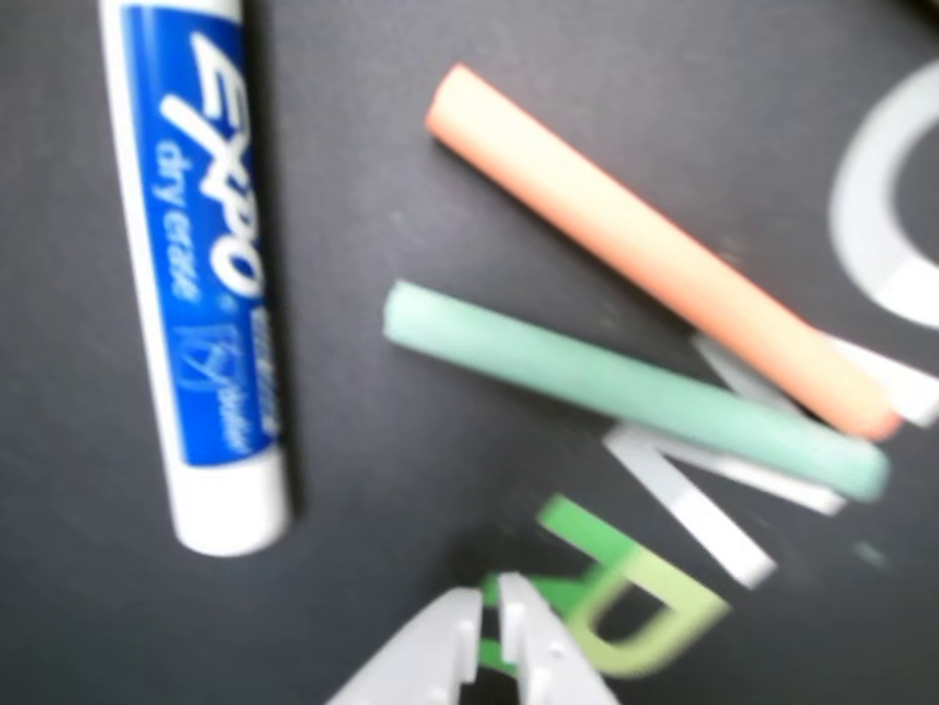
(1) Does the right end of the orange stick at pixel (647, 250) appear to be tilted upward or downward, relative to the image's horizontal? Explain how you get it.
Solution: Ends: right (890, 432); left (436, 92)
Result: Downward.
